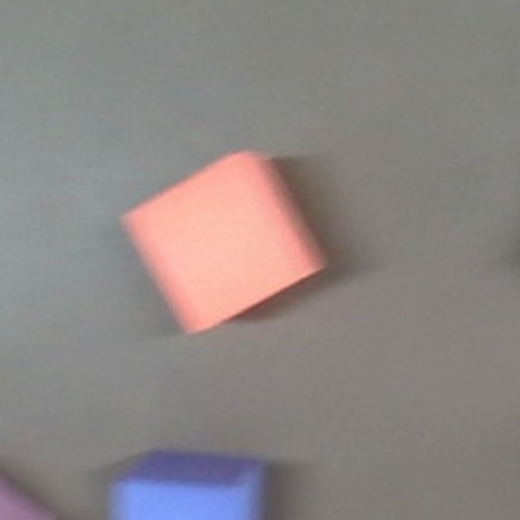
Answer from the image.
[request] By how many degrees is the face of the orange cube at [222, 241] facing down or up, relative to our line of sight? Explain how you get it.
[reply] Normal (right, down, forward): x=-0.14, y=0.04, z=-0.99
Result: 1° down
